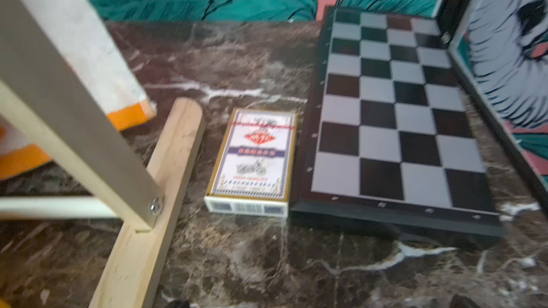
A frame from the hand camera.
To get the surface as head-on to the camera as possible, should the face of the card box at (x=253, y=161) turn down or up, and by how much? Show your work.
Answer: Normal (right, down, forward): [-0.07, -0.61, -0.79]
Result: turn it down by 37°
